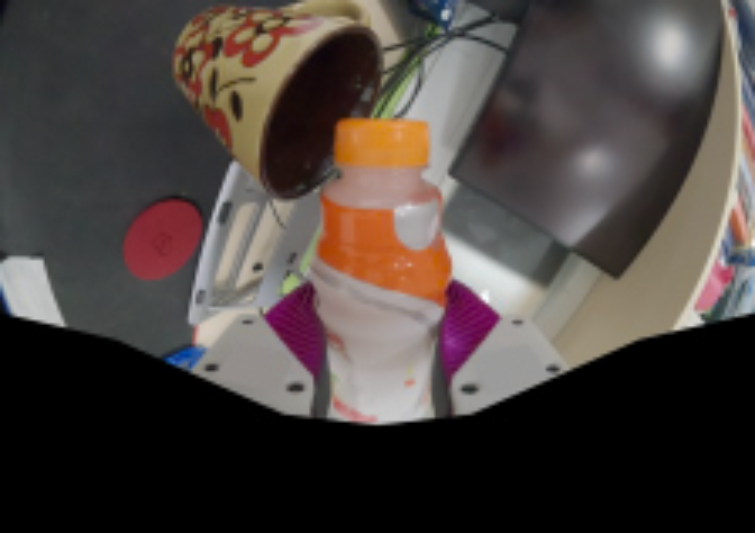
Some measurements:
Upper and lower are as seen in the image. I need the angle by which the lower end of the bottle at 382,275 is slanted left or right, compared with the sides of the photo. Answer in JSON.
{"direction": "right", "degrees": 1}
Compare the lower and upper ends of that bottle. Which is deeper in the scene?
lower
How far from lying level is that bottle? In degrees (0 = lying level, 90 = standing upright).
28 deg
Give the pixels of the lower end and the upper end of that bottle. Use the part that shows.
384,423 and 381,119
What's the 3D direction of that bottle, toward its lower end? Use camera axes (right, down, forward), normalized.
x=0.01, y=0.93, z=0.37
